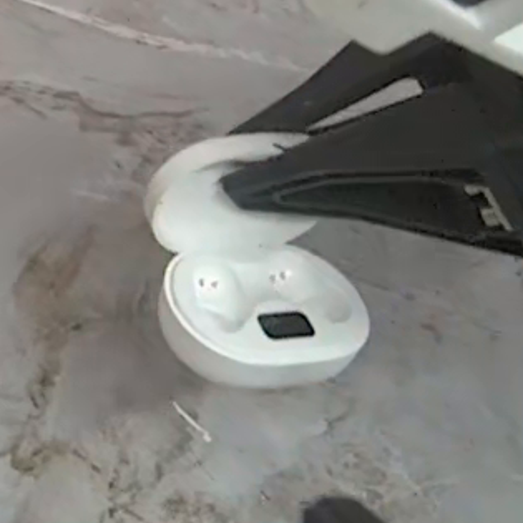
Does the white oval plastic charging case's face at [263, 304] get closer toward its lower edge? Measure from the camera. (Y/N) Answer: Y
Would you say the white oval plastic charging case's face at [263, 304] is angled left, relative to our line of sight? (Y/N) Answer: N
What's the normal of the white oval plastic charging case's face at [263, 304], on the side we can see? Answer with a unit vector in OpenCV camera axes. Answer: x=0.38, y=-0.55, z=-0.75
